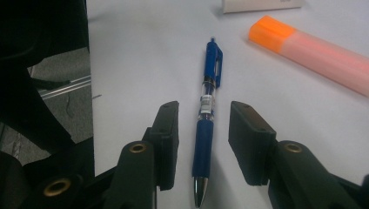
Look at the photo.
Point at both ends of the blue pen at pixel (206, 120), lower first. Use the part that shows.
(196, 207) and (215, 38)

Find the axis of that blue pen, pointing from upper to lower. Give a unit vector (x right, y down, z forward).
x=-0.16, y=0.83, z=-0.54

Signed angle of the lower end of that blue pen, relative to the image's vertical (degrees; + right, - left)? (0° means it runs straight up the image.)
-7

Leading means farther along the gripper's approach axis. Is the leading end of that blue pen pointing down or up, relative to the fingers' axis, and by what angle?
up by 39°

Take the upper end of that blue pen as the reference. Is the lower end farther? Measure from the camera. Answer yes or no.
no

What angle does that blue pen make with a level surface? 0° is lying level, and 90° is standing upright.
0°

